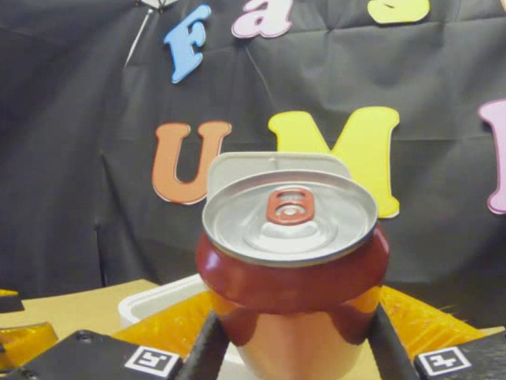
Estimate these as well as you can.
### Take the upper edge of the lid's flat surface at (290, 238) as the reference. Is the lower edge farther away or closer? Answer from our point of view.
closer

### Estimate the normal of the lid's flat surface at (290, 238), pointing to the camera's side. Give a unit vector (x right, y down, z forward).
x=-0.11, y=-0.77, z=-0.62

